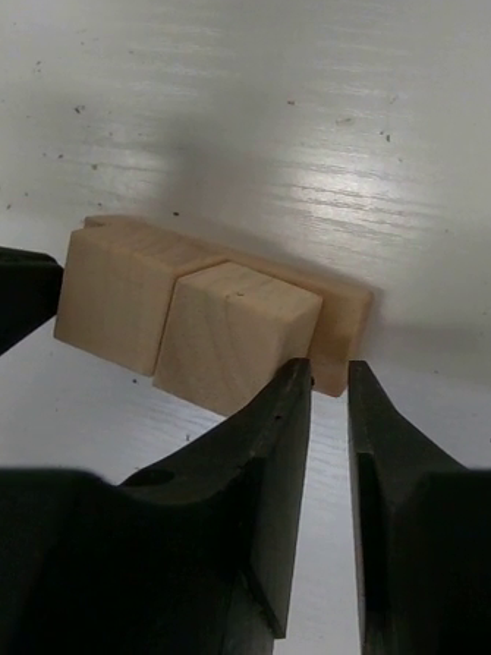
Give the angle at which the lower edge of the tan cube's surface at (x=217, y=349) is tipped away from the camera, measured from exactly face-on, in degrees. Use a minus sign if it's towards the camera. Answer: 16
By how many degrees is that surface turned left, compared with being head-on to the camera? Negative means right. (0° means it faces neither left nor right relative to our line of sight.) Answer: 24
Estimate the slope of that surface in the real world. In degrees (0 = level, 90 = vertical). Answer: 3°
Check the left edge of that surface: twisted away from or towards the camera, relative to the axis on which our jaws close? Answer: Away
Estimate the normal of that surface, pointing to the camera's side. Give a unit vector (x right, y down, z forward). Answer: x=-0.36, y=0.22, z=-0.91
